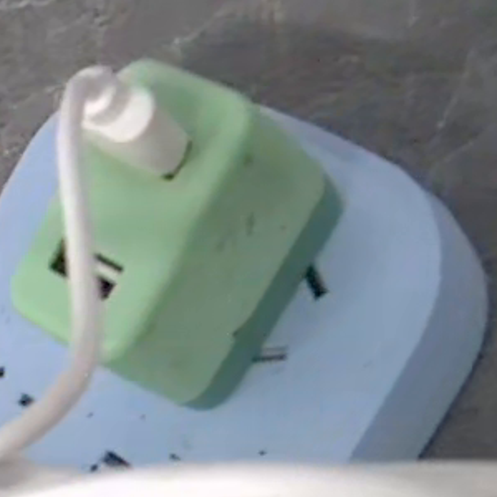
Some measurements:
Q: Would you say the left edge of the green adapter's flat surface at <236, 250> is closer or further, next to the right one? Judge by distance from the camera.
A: Closer
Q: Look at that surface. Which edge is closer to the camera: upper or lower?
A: Upper
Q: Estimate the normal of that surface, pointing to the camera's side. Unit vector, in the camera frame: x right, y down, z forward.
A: (0.79, 0.36, -0.49)
